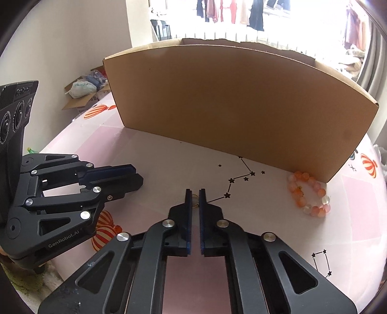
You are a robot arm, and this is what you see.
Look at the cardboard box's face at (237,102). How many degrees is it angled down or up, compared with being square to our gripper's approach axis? down by 38°
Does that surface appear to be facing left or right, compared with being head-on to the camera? left
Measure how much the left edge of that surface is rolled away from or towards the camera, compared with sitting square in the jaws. away by 23°
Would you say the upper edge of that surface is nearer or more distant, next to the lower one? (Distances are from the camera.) nearer
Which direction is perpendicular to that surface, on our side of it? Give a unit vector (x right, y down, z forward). x=-0.41, y=0.72, z=-0.55
